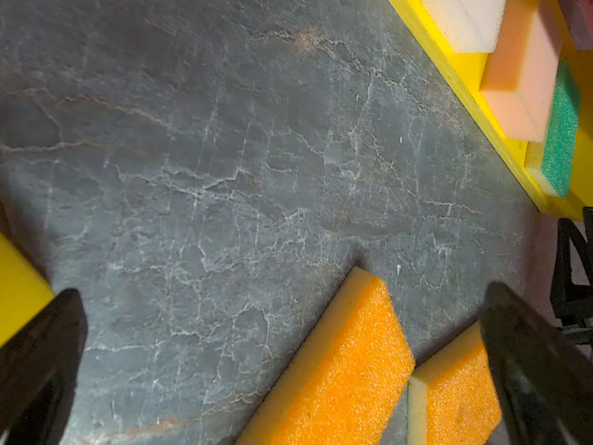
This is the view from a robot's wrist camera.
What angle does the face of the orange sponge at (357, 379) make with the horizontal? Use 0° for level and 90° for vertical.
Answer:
1 degree.
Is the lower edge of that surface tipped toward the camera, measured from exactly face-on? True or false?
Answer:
False.
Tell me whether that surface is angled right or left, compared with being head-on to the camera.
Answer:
Right.
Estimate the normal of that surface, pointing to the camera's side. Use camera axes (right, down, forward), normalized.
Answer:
(0.69, 0.21, -0.69)
